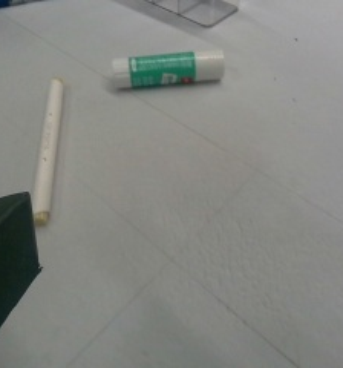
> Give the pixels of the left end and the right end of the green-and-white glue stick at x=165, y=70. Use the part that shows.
x=105, y=75 and x=224, y=65
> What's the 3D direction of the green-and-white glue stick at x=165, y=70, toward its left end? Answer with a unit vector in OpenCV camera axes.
[-0.99, 0.09, -0.04]
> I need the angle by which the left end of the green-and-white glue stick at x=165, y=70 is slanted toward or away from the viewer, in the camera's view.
Toward by 3 deg.
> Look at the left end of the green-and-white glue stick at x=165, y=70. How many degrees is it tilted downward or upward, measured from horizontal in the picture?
Down by 5 deg.
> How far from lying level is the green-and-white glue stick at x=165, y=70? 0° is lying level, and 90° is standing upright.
0 deg.
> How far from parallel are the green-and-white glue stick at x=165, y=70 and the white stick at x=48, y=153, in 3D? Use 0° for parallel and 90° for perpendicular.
89 deg.
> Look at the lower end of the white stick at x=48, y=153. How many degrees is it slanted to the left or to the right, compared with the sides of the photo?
Left by 8 deg.
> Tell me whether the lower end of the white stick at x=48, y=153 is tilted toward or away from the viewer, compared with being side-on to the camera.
Toward.
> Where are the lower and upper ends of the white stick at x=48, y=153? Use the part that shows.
x=39, y=226 and x=58, y=80
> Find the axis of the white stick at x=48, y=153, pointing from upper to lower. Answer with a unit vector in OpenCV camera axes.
[0.12, 0.80, -0.59]
